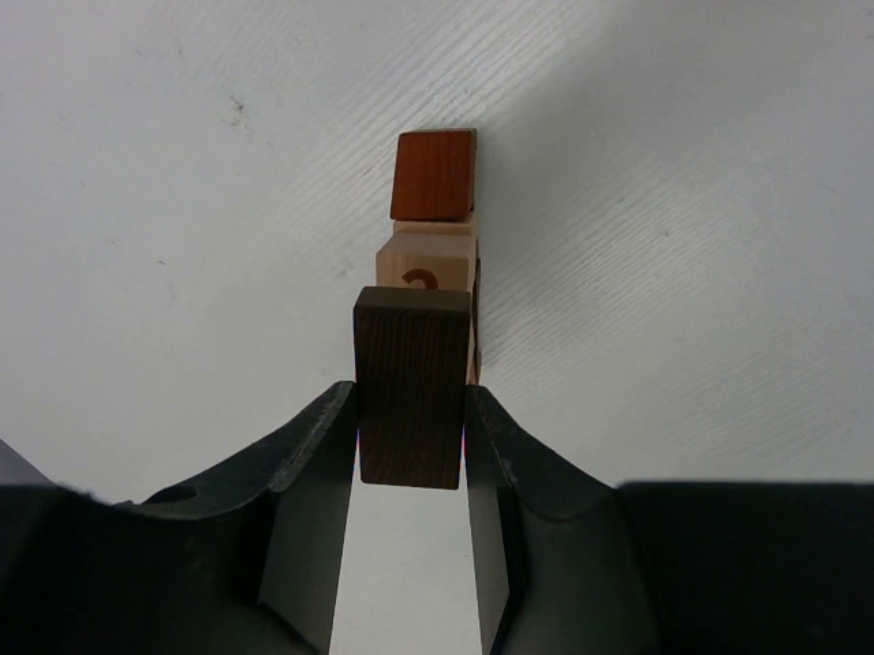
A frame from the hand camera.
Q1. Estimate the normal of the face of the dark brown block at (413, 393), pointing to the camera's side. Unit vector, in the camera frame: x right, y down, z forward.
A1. [-0.10, 0.39, -0.91]

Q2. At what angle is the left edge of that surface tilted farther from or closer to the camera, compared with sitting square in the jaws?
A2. 6 deg farther from the camera

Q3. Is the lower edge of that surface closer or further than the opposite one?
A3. Further

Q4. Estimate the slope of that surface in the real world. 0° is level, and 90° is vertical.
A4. 2 deg

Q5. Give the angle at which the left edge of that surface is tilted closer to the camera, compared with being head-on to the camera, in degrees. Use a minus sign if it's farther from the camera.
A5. -9

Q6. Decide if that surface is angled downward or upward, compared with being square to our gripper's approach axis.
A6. Upward

